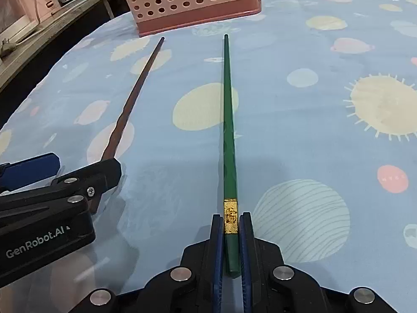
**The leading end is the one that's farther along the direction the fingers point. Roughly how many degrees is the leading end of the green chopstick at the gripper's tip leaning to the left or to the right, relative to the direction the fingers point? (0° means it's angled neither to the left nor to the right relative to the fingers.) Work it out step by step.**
Ends: upper column 225, row 34; lower column 233, row 278
Axis, lower to upper (right, down, forward): x=0.03, y=-0.76, z=0.65
Fingers: x=0.09, y=-0.25, z=0.97
Result: 2 degrees to the left

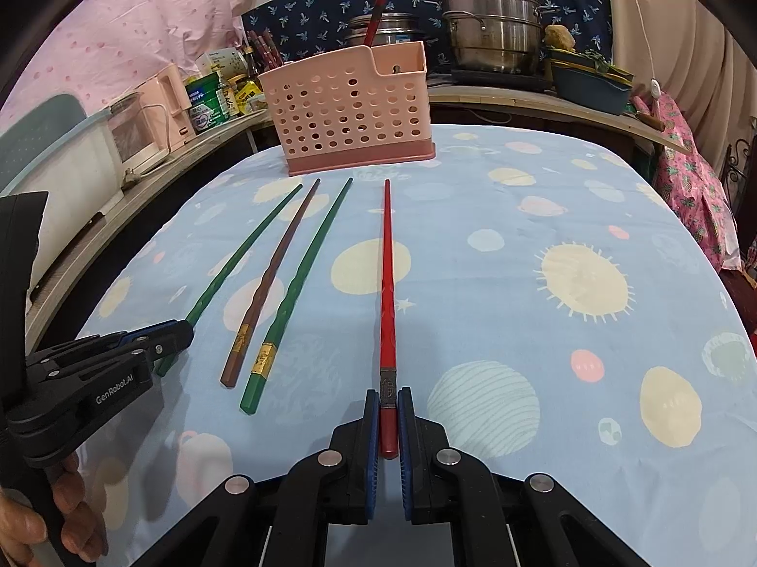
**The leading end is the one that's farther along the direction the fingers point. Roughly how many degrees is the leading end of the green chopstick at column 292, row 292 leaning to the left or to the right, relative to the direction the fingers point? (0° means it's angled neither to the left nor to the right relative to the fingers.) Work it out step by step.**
Ends: upper column 351, row 178; lower column 246, row 413
Axis, lower to upper (right, down, forward): x=0.15, y=-0.69, z=0.71
Fingers: x=0.04, y=-0.12, z=0.99
Result: 9 degrees to the right

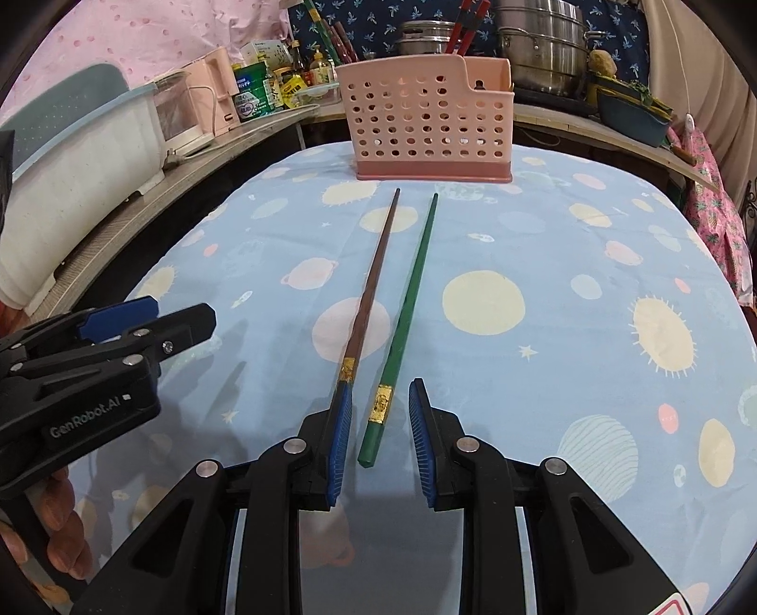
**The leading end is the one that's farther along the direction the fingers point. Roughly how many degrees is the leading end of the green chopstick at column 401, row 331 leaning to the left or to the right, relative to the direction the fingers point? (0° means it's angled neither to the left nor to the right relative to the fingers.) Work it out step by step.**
Ends: upper column 436, row 193; lower column 363, row 467
Axis, lower to upper (right, down, forward): x=0.26, y=-0.72, z=0.64
Fingers: x=0.01, y=-0.22, z=0.98
Result: 18 degrees to the right

